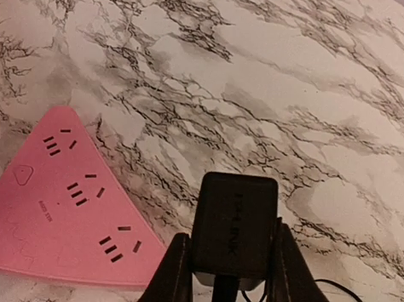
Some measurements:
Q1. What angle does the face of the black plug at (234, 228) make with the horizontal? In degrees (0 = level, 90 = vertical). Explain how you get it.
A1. Normal (right, down, forward): x=-0.12, y=-0.53, z=-0.84
Up: x=0.04, y=-0.43, z=-0.90
Result: 11°

